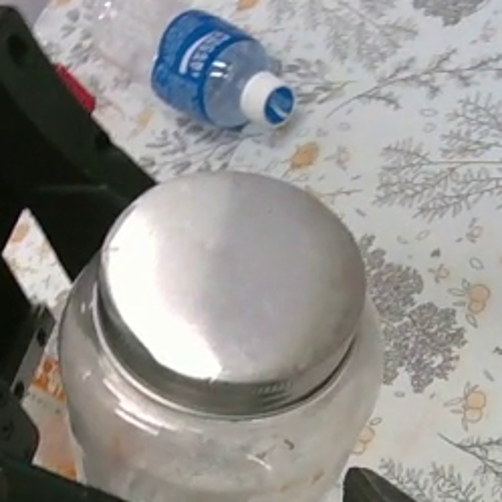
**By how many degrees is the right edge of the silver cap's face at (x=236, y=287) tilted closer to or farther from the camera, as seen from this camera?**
4 degrees farther

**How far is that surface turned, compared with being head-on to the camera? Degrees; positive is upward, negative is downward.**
36

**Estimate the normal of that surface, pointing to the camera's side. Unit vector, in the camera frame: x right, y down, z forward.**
(0.07, -0.62, -0.78)

